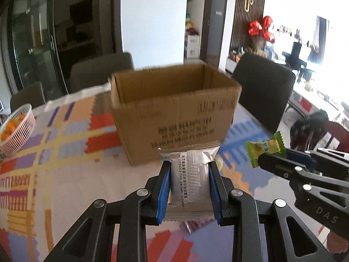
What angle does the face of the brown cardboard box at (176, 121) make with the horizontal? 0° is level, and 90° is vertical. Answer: 89 degrees
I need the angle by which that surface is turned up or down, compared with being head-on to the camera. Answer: down by 41 degrees
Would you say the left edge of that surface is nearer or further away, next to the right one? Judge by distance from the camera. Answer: nearer
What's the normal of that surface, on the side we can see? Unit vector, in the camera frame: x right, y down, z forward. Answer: [0.31, 0.67, -0.68]
